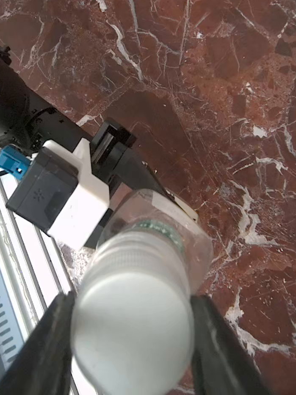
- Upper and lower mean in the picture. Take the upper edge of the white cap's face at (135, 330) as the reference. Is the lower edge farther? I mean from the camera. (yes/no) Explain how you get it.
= Normal (right, down, forward): (0.01, 0.14, -0.99)
Result: yes
